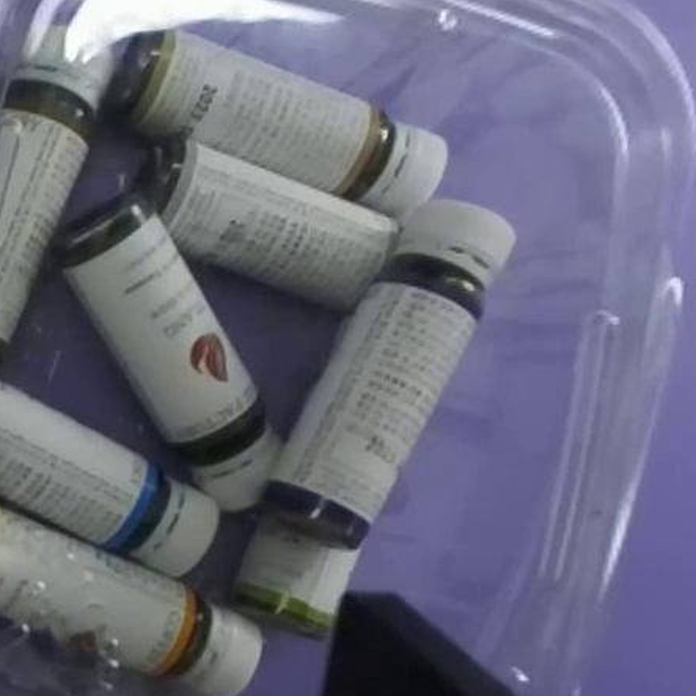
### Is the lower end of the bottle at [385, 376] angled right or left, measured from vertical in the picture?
Left

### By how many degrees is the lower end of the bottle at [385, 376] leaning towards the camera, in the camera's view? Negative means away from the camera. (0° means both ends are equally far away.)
19

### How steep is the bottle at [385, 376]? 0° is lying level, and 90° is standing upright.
1°

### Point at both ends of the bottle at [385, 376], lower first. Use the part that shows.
[304, 534] and [473, 205]

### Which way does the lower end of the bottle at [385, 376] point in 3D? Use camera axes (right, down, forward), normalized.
(-0.39, 0.86, -0.32)

